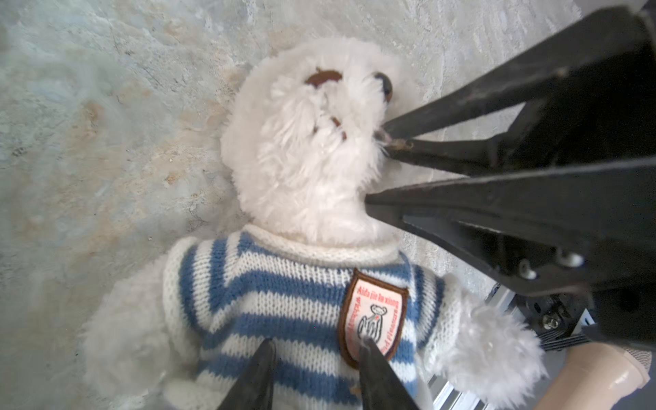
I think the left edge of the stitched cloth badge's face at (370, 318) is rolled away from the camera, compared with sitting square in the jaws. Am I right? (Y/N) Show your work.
Normal (right, down, forward): (0.29, -0.21, -0.94)
Line between the fingertips: (1.00, 0.00, 0.06)
Result: N

